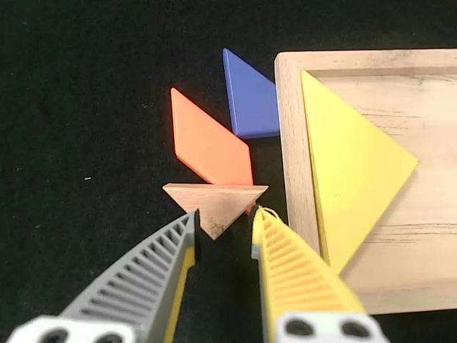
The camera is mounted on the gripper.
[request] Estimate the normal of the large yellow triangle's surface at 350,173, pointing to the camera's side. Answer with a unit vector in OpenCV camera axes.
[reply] x=-0.01, y=-0.23, z=-0.97
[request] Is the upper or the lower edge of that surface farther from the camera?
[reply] The upper edge
